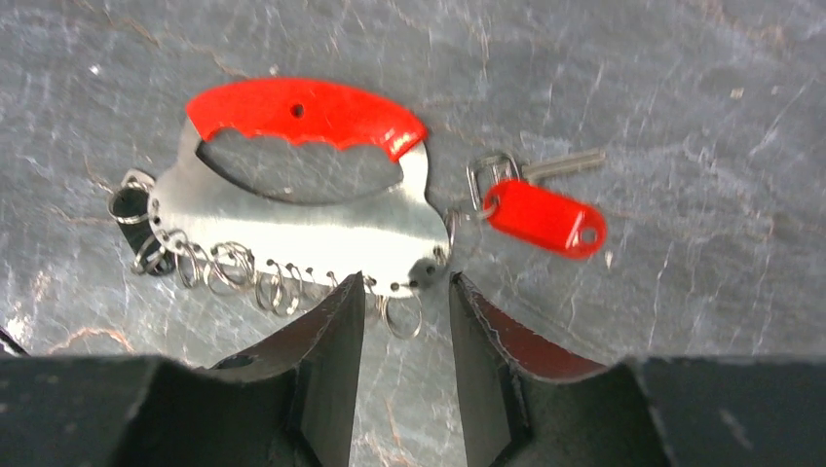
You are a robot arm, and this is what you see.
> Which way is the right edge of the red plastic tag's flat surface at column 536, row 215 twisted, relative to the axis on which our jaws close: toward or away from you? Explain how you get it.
Normal (right, down, forward): x=-0.20, y=0.05, z=-0.98
Line between the fingertips: x=1.00, y=0.00, z=0.00
Result: toward
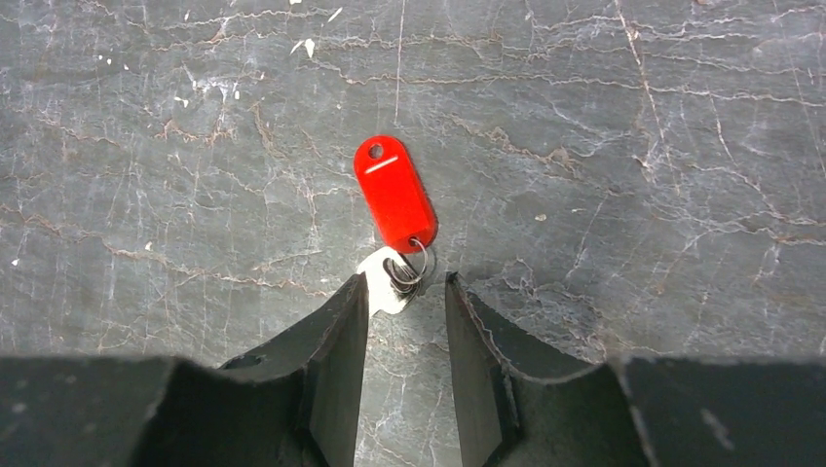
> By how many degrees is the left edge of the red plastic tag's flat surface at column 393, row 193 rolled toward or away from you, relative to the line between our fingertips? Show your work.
Normal (right, down, forward): x=-0.25, y=-0.08, z=-0.97
Line between the fingertips: x=1.00, y=0.00, z=0.00
Result: 15 deg away
